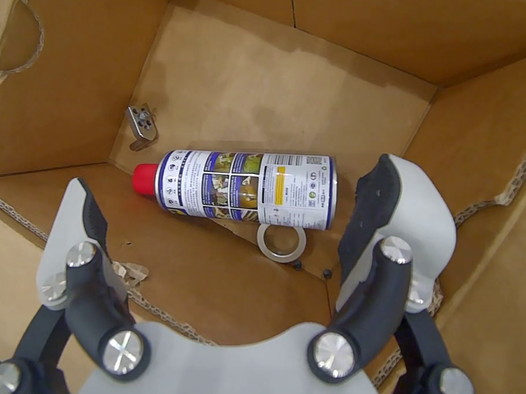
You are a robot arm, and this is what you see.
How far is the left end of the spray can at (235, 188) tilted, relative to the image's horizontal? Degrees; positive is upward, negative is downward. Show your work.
Ends: left (132, 180); right (336, 194)
Result: 4

